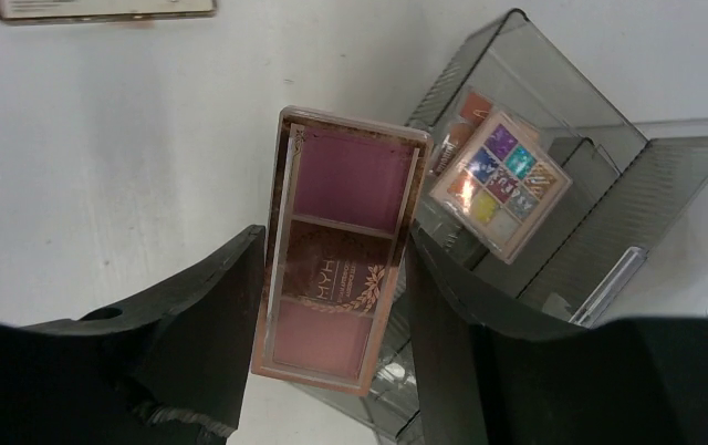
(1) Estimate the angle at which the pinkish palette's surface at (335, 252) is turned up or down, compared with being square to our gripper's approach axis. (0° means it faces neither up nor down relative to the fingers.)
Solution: 35° up.
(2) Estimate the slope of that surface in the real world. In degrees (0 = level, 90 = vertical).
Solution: 19°.
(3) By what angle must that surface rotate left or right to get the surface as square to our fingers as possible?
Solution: Turn it 2° right.
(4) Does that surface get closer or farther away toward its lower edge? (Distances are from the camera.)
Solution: Farther away.
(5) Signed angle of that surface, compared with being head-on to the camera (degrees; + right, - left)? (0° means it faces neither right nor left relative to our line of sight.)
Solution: -4
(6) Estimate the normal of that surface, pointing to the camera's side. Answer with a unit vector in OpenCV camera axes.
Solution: x=-0.03, y=0.36, z=-0.93
